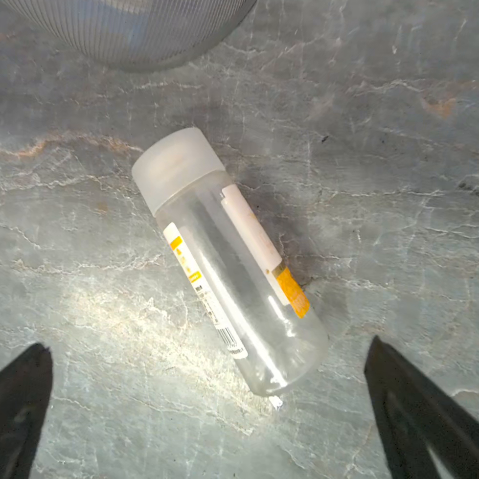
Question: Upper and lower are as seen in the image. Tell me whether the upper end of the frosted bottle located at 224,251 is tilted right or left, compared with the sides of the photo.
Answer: Left

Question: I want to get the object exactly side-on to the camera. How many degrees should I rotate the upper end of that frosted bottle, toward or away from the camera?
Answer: Turn it away from the camera by 1°

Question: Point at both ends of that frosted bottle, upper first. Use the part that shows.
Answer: 161,139 and 297,381

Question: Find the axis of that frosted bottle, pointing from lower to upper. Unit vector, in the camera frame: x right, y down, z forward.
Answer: x=-0.52, y=-0.85, z=-0.02

